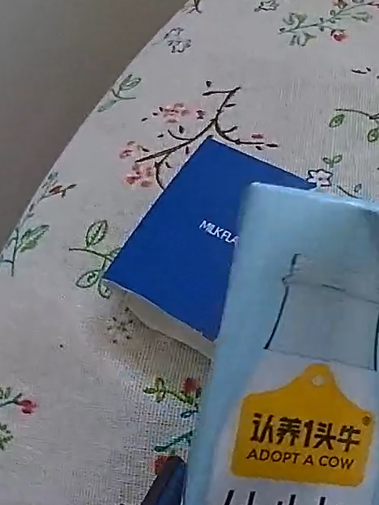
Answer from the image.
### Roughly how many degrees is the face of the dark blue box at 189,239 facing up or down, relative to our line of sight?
30° up

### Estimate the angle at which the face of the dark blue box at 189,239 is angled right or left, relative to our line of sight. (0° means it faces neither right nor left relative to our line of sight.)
15° left

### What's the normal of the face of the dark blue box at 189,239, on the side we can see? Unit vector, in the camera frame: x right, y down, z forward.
[-0.23, -0.46, -0.86]

